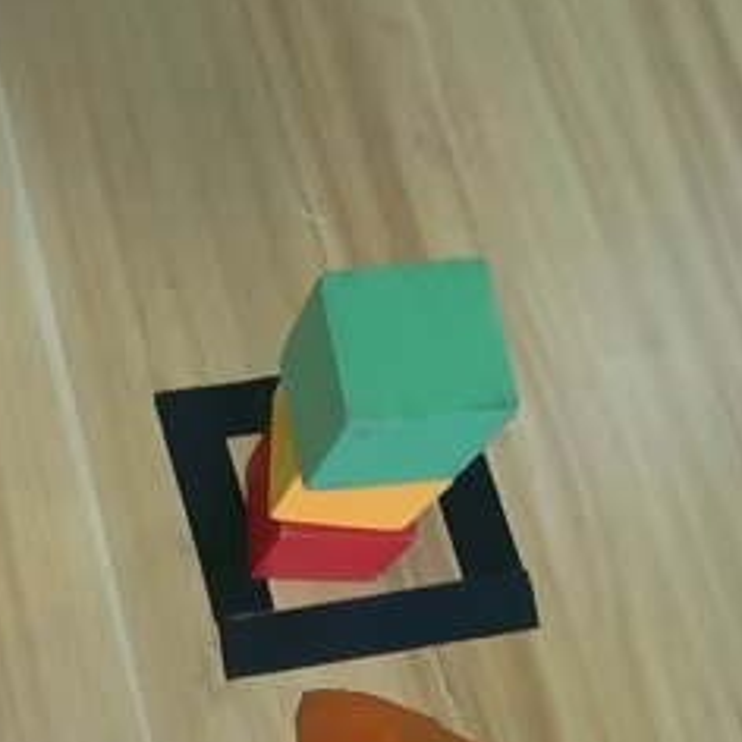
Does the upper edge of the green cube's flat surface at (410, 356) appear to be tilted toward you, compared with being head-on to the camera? no
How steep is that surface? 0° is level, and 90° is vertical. 4°
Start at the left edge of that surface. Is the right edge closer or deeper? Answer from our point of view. deeper
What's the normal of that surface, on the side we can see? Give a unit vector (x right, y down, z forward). [0.24, -0.43, -0.87]
